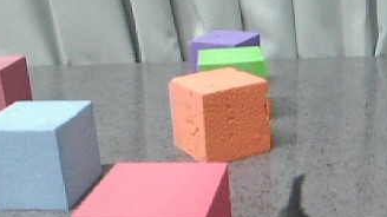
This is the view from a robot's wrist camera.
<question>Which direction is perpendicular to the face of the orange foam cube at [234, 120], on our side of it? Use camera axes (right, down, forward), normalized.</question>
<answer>[0.39, 0.25, -0.88]</answer>
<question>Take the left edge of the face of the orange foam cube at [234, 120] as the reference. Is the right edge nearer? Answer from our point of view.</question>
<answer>no</answer>
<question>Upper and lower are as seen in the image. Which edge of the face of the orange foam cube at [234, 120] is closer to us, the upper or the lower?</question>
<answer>the upper edge</answer>
